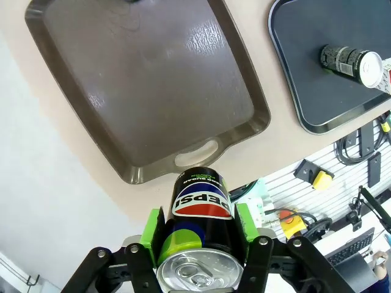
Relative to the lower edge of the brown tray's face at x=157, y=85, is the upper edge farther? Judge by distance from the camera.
No.
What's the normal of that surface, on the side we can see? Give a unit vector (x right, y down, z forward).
[0.03, 0.47, -0.88]
